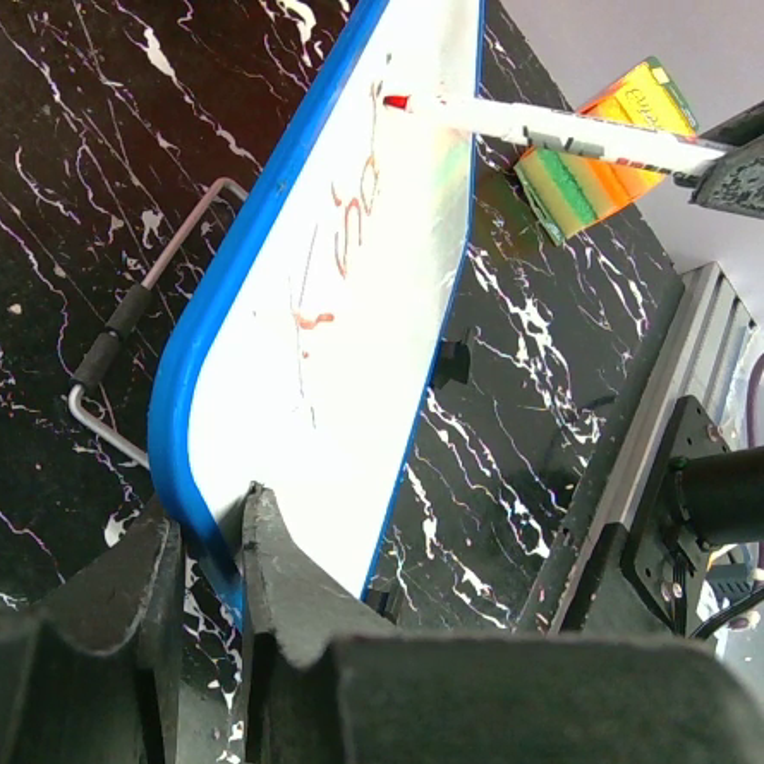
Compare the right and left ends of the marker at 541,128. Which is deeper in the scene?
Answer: Right.
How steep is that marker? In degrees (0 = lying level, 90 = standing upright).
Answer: 27 degrees.
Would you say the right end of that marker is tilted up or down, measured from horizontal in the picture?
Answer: Down.
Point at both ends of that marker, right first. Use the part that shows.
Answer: 724,162 and 383,98
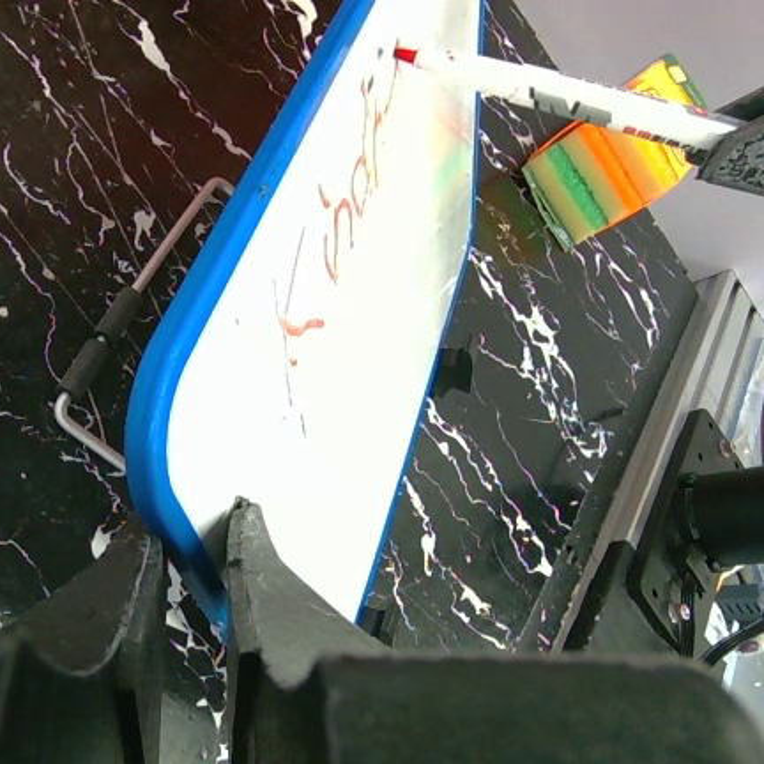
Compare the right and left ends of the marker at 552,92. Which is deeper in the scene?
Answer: Right.
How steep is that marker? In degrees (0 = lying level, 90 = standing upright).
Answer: 28 degrees.
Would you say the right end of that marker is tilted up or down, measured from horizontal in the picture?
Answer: Down.
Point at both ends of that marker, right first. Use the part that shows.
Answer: 732,139 and 395,50
